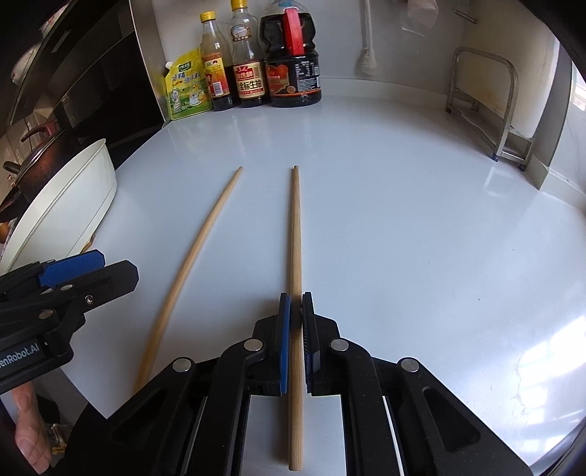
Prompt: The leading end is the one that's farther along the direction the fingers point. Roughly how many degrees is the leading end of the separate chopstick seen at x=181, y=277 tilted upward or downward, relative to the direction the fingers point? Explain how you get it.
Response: Ends: upper x=243, y=167; lower x=138, y=394
Axis, lower to upper (right, down, forward): [0.21, -0.77, 0.61]
Fingers: [0.00, -0.20, 0.98]
Result: 40 degrees upward.

